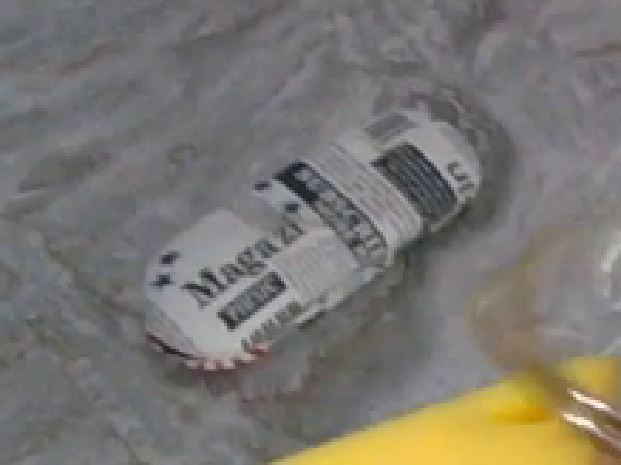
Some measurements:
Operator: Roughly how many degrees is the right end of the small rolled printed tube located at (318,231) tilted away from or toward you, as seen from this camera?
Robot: Away by 26°.
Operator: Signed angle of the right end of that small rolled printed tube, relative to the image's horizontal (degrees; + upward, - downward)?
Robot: 33
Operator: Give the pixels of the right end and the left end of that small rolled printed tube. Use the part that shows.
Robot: (466,133) and (153,339)
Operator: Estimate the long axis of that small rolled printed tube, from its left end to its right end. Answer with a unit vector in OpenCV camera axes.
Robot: (0.76, -0.50, 0.43)
